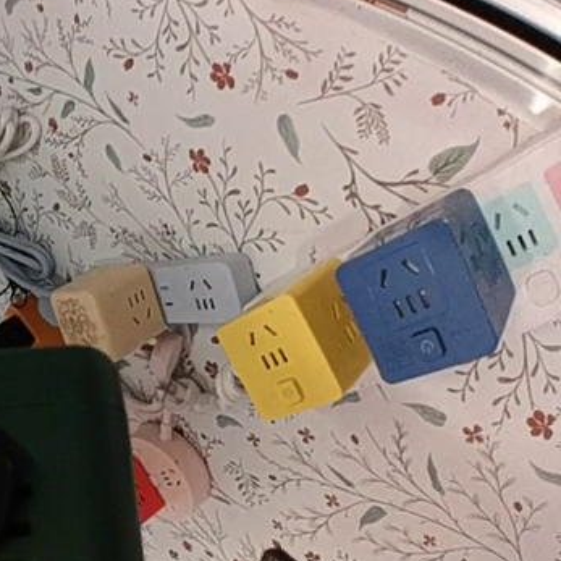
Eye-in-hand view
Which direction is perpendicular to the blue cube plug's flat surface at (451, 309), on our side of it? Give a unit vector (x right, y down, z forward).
(-0.48, 0.32, -0.82)
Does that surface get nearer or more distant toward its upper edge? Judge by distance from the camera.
nearer
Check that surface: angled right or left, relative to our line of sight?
left
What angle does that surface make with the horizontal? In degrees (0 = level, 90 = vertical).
3°
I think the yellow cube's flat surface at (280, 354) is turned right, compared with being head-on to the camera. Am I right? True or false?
false
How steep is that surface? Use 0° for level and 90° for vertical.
3°
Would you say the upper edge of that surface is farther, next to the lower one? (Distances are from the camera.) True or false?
false
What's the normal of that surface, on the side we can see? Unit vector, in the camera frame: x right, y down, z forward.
(-0.50, 0.32, -0.80)
